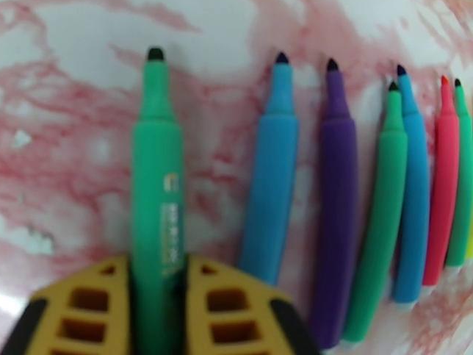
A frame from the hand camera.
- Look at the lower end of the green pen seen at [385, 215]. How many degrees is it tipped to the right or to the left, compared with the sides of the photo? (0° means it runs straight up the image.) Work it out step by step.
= Ends: lower [347, 342]; upper [392, 82]
Result: 10 degrees left.
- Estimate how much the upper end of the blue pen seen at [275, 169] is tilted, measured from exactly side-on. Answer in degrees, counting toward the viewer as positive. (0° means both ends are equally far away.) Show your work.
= Ends: upper [281, 53]; lower [256, 282]
Axis, lower to upper (right, down, forward): (0.12, -0.99, 0.07)
Result: -7
